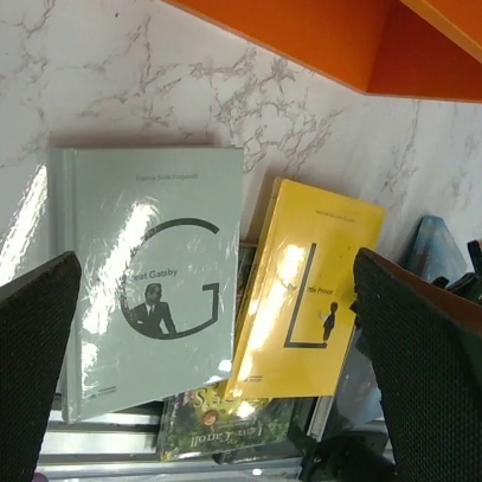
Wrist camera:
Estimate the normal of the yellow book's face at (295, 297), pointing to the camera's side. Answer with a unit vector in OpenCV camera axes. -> x=0.53, y=0.25, z=-0.81
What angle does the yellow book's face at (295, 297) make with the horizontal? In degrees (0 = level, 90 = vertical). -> 8 degrees
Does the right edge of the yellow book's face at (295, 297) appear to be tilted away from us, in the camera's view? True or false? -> true
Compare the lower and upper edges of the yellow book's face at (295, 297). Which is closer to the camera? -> upper
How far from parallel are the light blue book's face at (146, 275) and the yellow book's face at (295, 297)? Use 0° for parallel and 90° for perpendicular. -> 2 degrees
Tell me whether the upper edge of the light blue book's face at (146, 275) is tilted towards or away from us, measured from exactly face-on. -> towards
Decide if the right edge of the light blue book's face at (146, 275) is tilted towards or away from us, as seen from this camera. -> away
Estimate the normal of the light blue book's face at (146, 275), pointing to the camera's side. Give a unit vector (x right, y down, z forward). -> x=0.54, y=0.27, z=-0.79
